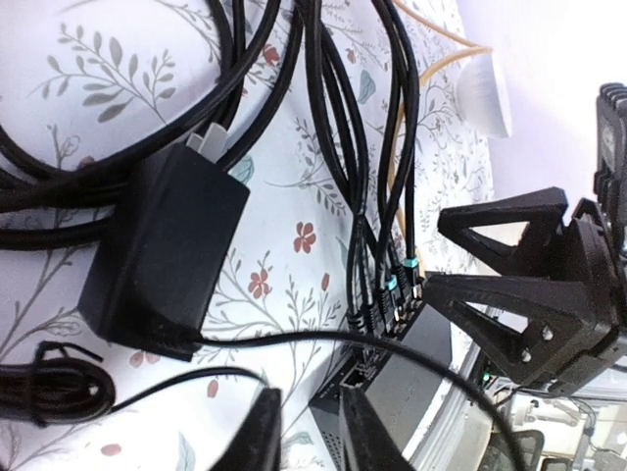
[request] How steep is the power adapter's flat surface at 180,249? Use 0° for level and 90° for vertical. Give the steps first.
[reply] Normal (right, down, forward): (0.78, 0.08, -0.62)
Up: (0.76, 0.00, -0.65)
Result: 5°.
